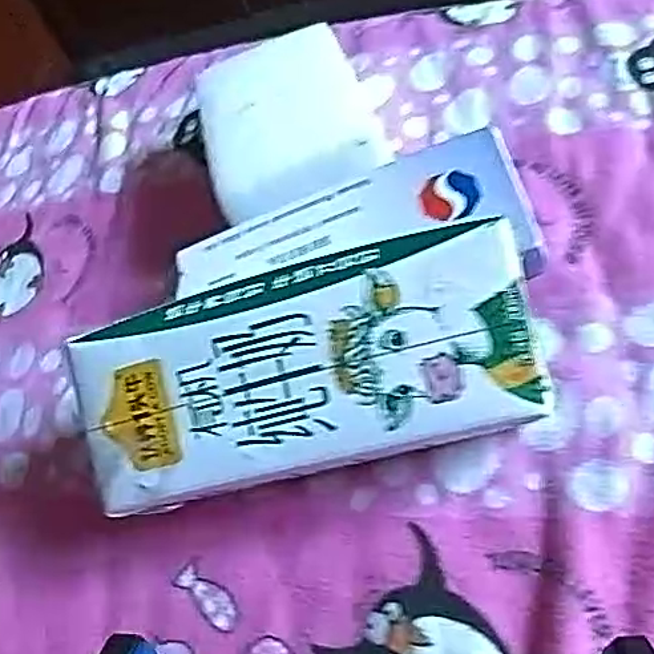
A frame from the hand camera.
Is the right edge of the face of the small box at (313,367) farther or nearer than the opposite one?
nearer
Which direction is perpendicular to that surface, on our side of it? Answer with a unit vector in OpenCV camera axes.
(-0.27, -0.02, -0.96)
